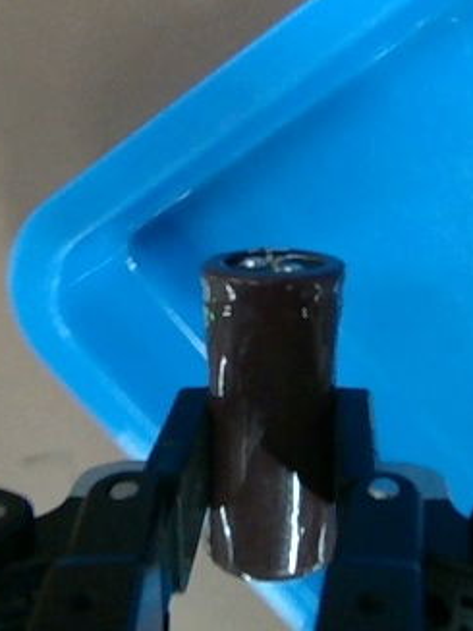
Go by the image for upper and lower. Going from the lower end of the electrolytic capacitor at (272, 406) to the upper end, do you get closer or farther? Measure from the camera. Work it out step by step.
Ends: upper (265, 249); lower (281, 581)
Axis, lower to upper (right, down, forward): x=-0.06, y=-0.96, z=-0.27
Result: closer
